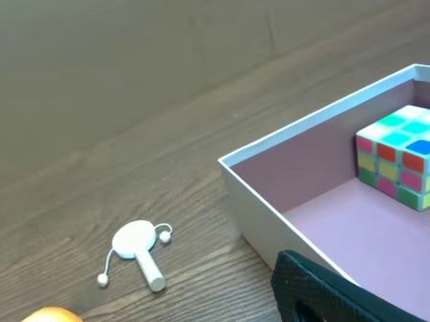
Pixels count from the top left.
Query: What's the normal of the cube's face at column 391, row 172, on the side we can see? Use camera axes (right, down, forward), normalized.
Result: x=-0.86, y=0.43, z=-0.26
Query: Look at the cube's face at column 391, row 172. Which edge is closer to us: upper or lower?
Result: upper
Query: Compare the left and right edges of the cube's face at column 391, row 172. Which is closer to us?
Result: right
